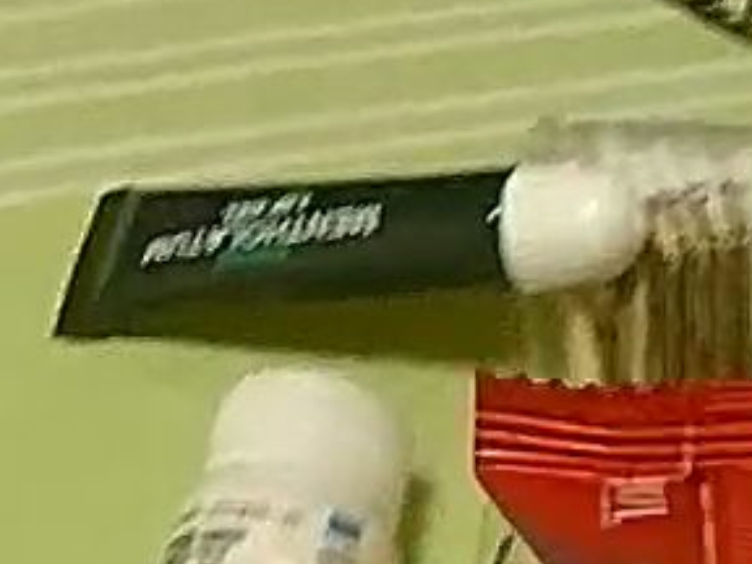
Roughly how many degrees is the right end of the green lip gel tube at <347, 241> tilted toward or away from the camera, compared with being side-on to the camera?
toward the camera by 30 degrees
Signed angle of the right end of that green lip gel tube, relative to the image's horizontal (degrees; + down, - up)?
-4
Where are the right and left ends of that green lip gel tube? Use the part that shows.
<646, 218> and <49, 265>
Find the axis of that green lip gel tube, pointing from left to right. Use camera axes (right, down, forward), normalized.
x=0.87, y=-0.06, z=-0.48
